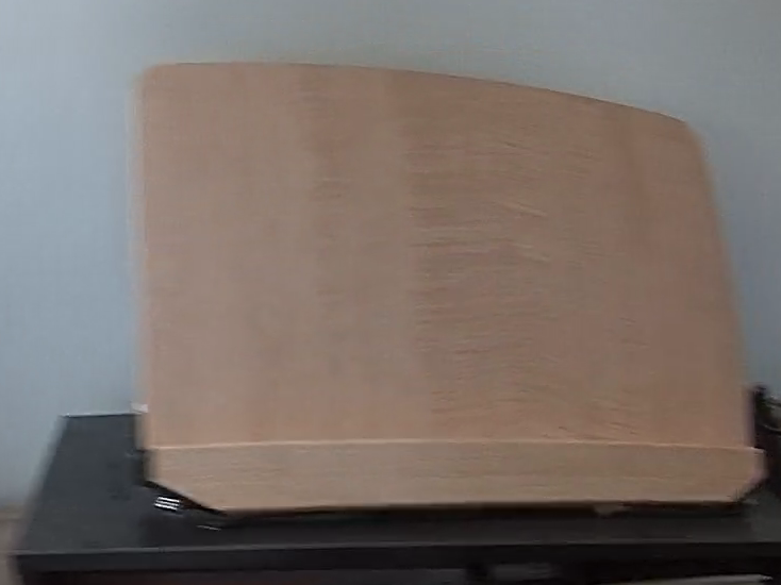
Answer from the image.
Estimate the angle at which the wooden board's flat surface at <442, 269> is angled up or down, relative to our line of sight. Up by 21 degrees.
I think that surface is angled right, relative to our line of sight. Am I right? Yes.
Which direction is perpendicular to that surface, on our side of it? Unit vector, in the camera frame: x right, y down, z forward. [0.25, -0.31, -0.92]
